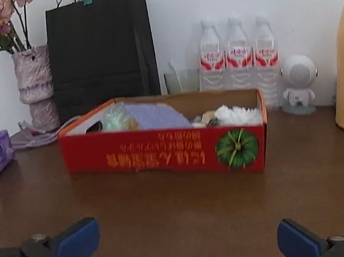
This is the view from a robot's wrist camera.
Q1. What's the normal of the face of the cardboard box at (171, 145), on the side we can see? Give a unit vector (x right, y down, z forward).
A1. (-0.25, 0.38, -0.89)

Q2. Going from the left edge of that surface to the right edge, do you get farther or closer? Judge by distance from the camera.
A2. closer

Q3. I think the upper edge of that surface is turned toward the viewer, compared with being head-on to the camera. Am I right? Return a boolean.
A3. true

